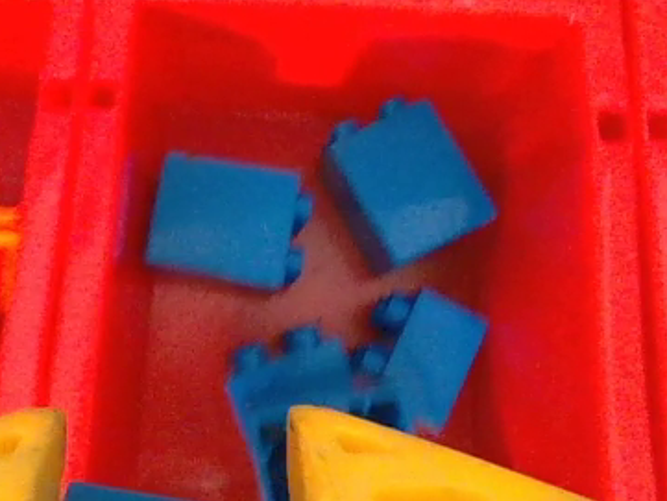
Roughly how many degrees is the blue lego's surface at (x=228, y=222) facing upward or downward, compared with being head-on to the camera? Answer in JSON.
{"direction": "up", "degrees": 9}
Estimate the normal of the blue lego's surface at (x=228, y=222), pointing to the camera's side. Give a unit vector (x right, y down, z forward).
x=0.17, y=-0.12, z=-0.98
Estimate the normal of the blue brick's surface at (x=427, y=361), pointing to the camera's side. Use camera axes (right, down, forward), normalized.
x=0.17, y=-0.15, z=-0.97
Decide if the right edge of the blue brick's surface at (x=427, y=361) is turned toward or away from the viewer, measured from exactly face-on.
Away.
